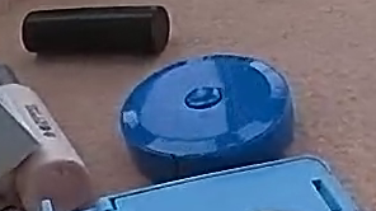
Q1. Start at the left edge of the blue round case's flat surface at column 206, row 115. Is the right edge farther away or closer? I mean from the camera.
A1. Closer.

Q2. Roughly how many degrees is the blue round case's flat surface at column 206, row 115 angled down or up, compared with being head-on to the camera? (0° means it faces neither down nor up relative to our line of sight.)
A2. Up by 48 degrees.

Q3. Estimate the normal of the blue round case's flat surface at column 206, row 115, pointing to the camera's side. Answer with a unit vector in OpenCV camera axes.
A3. x=-0.19, y=-0.74, z=-0.65

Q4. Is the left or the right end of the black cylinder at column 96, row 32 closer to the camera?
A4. The right end.

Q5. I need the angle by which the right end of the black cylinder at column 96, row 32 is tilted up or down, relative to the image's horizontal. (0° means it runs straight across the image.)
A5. Up by 2 degrees.

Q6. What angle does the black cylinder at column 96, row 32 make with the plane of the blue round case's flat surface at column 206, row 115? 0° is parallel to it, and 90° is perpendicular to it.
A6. 1 degree.

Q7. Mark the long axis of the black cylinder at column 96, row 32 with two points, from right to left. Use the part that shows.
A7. column 170, row 31 and column 22, row 35

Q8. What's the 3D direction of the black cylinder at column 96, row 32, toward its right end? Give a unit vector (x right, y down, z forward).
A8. x=0.93, y=0.05, z=-0.36

